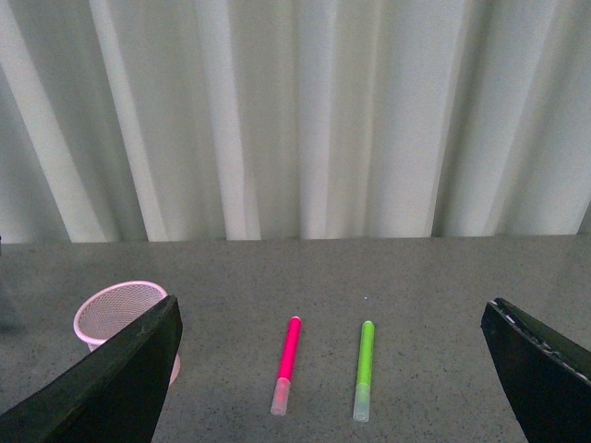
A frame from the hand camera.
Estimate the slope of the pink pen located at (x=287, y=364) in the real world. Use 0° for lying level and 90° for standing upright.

3°

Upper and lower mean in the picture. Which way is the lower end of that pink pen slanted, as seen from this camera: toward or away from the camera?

toward the camera

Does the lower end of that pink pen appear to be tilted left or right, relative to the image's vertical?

left

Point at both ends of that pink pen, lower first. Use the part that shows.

(x=277, y=415) and (x=296, y=316)

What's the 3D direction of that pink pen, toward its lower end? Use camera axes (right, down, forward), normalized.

x=-0.14, y=0.52, z=-0.84

